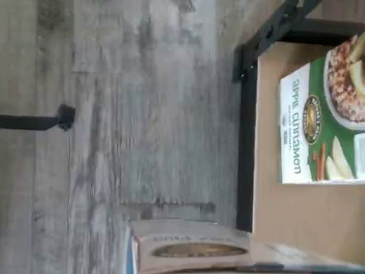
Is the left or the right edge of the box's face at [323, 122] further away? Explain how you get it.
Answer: Normal (right, down, forward): (-0.98, 0.00, -0.21)
Result: left
